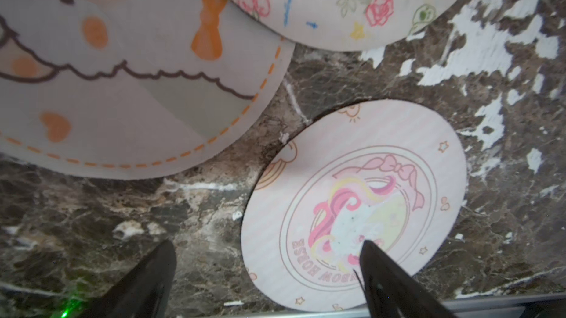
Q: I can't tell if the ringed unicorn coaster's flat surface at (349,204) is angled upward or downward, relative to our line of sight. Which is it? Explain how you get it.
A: Normal (right, down, forward): x=0.24, y=0.45, z=-0.86
Result: downward
